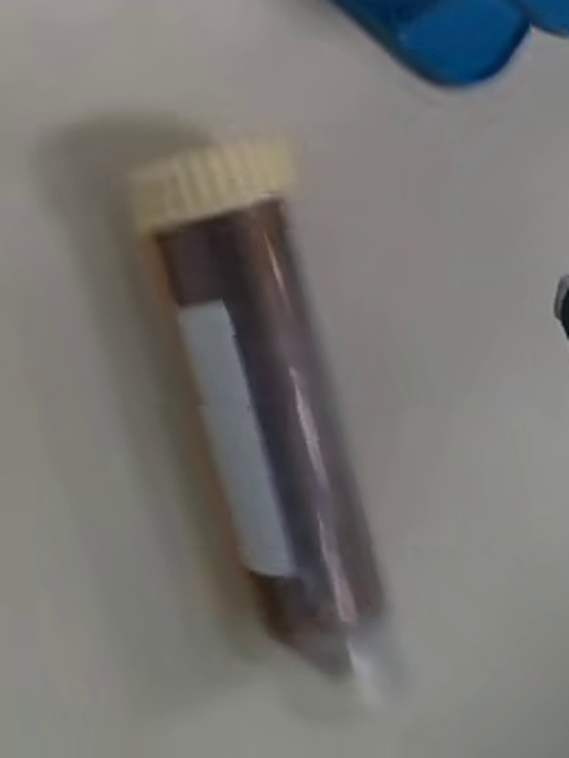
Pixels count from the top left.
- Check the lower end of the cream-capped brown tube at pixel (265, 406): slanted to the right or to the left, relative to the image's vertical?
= right
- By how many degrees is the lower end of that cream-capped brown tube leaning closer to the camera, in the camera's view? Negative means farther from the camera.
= -15
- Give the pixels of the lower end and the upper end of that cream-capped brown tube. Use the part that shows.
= (347, 693) and (192, 152)
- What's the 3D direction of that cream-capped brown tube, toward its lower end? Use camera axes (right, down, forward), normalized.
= x=0.26, y=0.94, z=0.21
